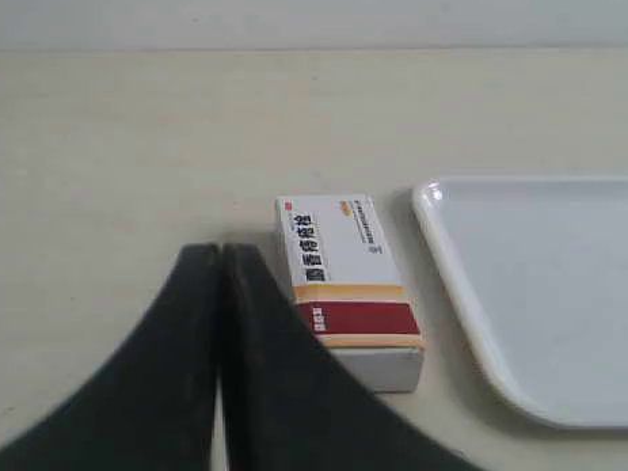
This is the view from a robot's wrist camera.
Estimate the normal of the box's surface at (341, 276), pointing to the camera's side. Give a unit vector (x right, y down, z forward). x=0.07, y=-0.79, z=-0.61
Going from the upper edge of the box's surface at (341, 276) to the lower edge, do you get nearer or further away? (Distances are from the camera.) nearer
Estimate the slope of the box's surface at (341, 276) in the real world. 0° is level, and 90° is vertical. 1°
